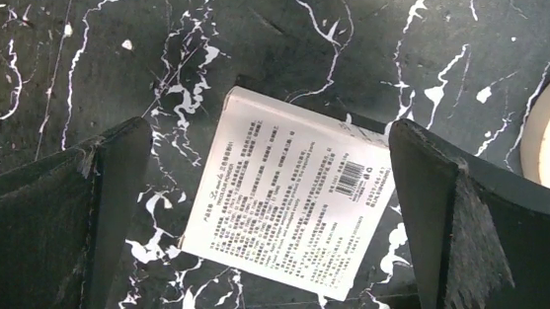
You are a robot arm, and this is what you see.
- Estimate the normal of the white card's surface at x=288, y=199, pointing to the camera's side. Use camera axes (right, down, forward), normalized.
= [-0.08, 0.41, -0.91]
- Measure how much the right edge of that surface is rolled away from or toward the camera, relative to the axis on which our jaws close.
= toward by 4 degrees
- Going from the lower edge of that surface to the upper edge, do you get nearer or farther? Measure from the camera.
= nearer
